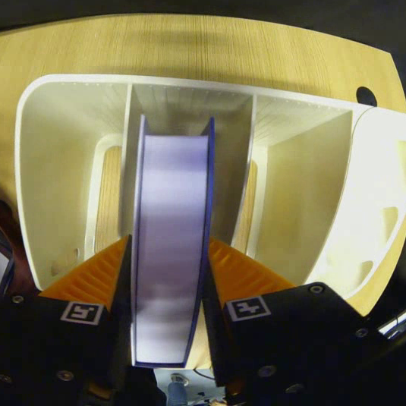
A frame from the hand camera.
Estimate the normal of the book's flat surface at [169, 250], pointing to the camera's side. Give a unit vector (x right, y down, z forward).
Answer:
(0.19, 0.02, -0.98)
